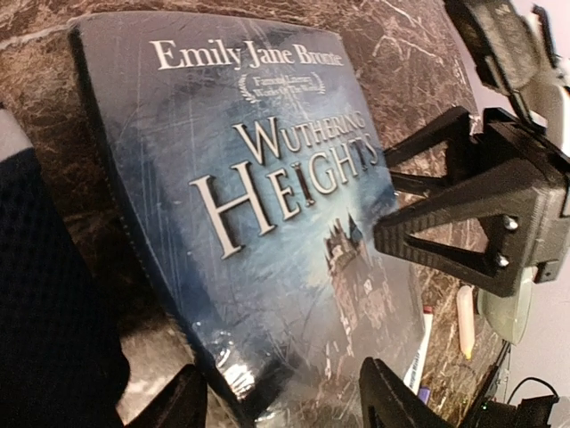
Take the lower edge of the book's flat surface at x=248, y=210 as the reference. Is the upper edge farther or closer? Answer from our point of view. Farther.
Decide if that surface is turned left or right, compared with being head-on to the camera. Right.
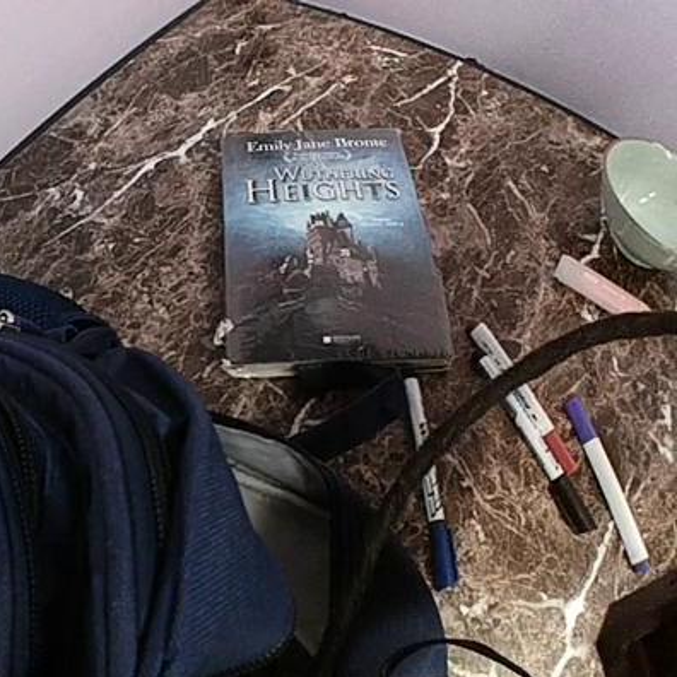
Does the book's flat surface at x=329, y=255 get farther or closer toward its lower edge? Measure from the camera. Closer.
